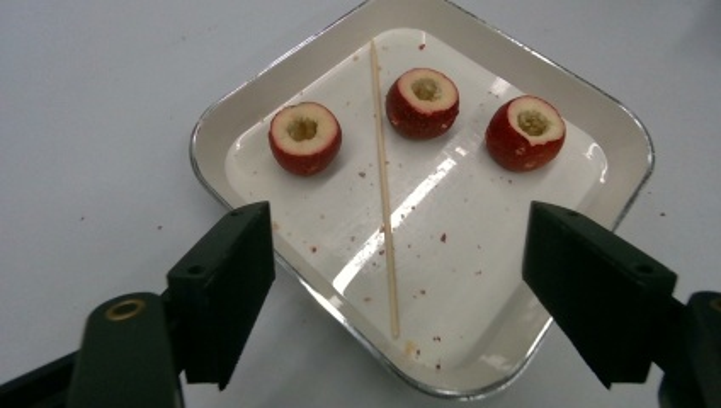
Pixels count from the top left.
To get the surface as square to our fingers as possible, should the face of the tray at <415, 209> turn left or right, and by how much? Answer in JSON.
{"turn": "left", "degrees": 2}
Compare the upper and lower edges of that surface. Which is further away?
the upper edge
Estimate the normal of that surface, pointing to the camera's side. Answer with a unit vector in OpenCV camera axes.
[0.03, -0.44, -0.90]
